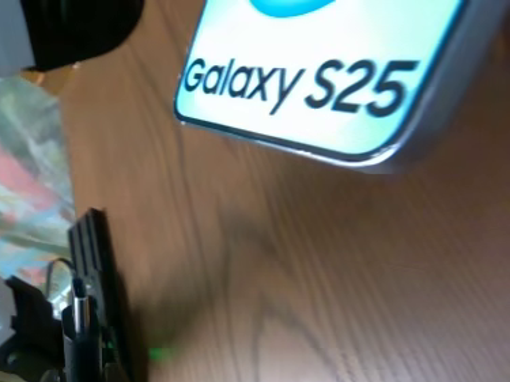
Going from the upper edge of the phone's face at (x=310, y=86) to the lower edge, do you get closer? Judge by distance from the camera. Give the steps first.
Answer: Normal (right, down, forward): [-0.69, -0.24, -0.68]
Result: Yep.
